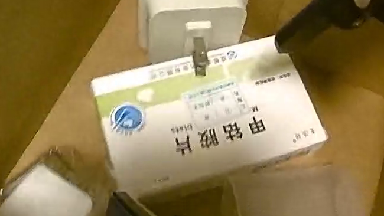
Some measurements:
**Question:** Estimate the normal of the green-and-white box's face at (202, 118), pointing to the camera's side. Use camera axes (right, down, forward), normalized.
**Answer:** x=0.12, y=-0.46, z=-0.88

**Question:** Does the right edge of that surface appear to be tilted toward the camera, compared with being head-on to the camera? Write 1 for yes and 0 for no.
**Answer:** 0

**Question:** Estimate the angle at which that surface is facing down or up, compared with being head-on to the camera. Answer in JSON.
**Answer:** {"direction": "up", "degrees": 26}

